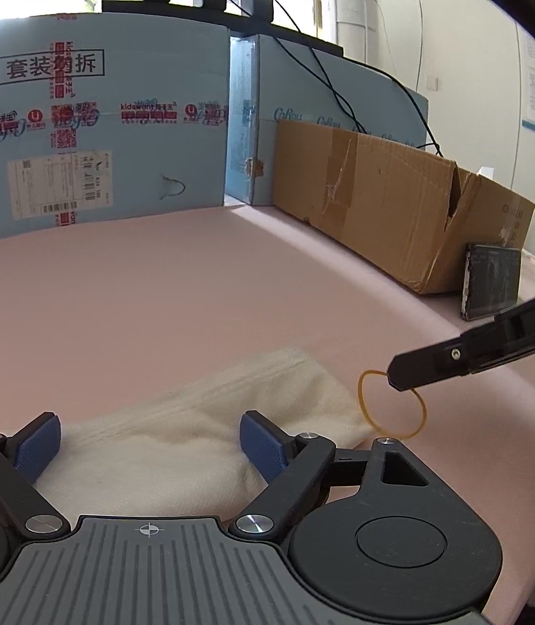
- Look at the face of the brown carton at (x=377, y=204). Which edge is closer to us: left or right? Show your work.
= Normal (right, down, forward): (-0.86, 0.15, -0.49)
Result: right
